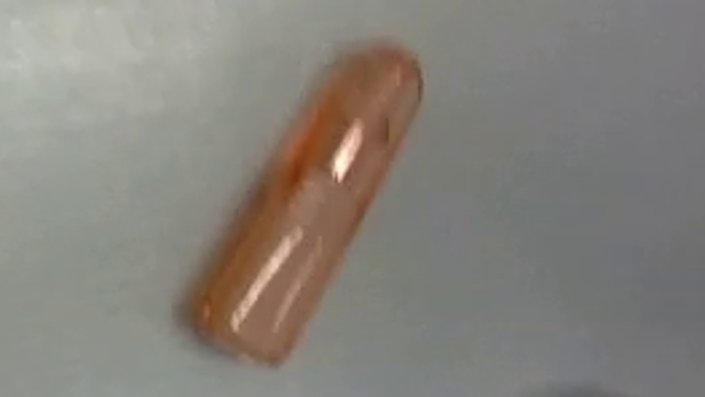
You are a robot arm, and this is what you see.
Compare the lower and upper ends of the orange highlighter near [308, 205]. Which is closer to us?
The lower end.
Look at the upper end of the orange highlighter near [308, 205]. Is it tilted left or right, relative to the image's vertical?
Right.
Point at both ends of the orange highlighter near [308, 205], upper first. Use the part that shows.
[395, 45] and [228, 351]
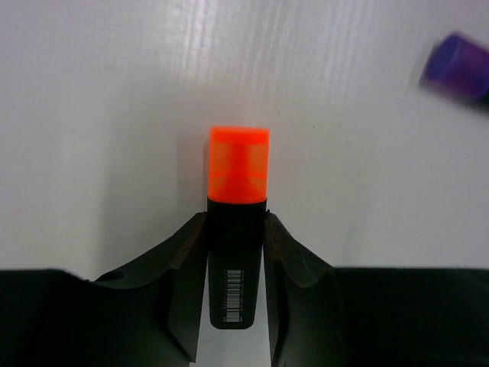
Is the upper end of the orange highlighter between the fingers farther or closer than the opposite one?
Closer.
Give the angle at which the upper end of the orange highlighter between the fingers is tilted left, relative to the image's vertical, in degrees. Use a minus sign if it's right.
-2
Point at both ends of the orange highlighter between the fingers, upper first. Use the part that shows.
[241, 127] and [232, 329]
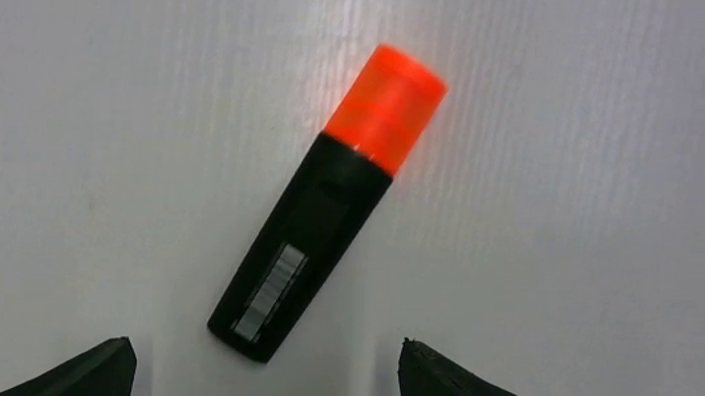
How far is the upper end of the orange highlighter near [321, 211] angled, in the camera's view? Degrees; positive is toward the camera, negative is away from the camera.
-2
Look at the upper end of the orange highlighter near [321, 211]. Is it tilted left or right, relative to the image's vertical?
Right.
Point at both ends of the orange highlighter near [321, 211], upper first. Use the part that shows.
[417, 61] and [233, 348]
